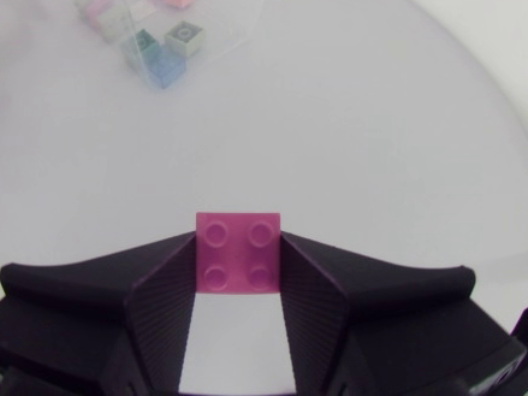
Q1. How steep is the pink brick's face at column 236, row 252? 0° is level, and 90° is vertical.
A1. 14°

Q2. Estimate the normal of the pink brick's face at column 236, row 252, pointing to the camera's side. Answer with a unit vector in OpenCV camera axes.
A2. (0.10, -0.03, -0.99)

